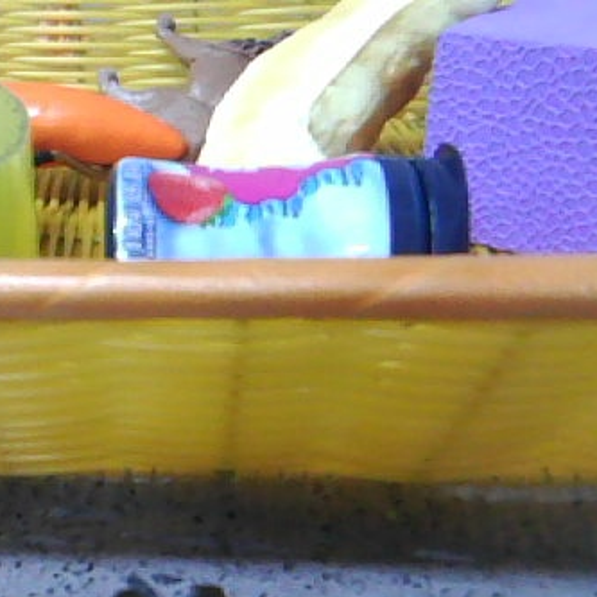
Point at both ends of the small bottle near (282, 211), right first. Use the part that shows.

(471, 204) and (106, 218)

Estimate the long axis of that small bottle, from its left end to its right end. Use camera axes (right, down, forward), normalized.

(0.99, -0.02, 0.16)

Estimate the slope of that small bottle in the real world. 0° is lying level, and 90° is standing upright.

1°

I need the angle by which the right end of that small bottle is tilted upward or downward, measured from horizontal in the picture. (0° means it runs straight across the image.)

2° up

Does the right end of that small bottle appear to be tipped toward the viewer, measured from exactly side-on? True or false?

False

